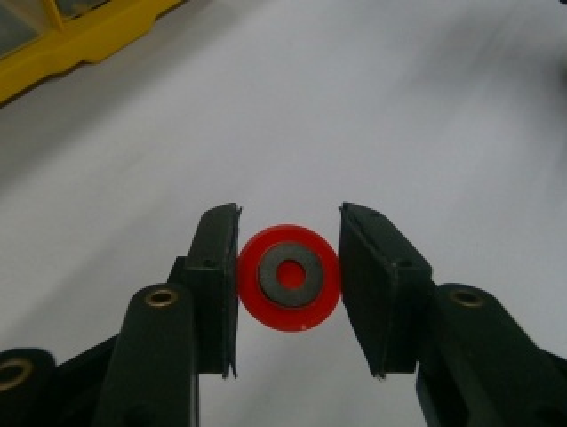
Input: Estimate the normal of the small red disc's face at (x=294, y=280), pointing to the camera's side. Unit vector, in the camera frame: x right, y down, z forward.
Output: x=0.06, y=-0.09, z=-0.99
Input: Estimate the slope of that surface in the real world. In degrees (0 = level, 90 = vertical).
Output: 26°
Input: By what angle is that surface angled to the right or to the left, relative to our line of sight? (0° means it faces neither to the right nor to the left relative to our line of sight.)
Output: right by 5°
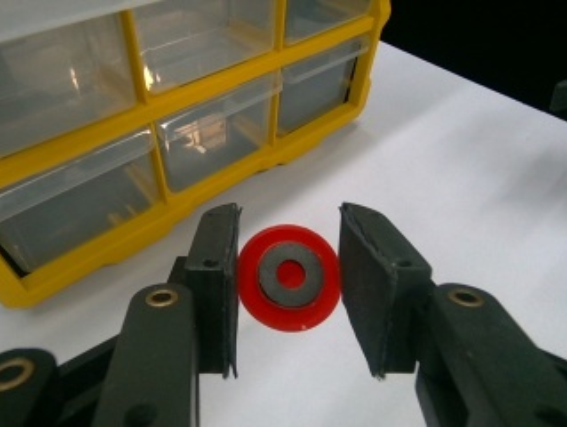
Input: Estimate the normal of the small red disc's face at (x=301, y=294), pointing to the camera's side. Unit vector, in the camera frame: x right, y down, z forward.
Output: x=0.08, y=-0.24, z=-0.97
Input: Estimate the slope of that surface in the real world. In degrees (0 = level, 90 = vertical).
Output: 28°
